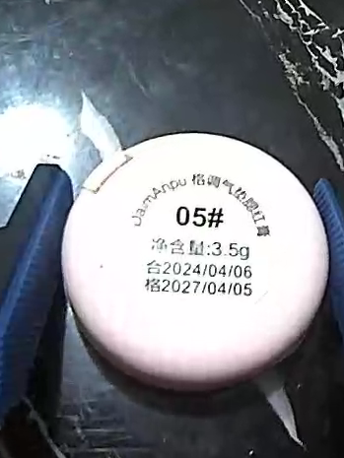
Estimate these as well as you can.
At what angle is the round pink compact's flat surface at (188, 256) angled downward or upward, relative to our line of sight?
up by 17°
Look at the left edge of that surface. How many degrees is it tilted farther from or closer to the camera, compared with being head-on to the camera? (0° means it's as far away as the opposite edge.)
closer by 5°
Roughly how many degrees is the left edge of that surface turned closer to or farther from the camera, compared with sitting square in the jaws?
closer by 4°
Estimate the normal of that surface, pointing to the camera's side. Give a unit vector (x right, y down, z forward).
[0.06, -0.34, -0.94]
